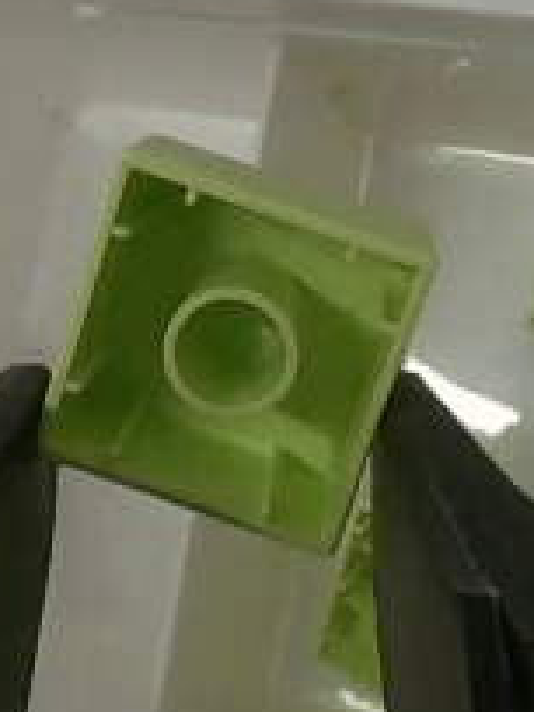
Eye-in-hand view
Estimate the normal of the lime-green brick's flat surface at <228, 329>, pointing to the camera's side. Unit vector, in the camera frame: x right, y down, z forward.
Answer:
x=-0.04, y=0.13, z=-0.99
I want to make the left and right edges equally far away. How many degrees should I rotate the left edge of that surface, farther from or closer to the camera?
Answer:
turn it 4 degrees closer to the camera
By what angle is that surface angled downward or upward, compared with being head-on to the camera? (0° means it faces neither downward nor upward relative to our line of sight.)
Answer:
6 degrees down
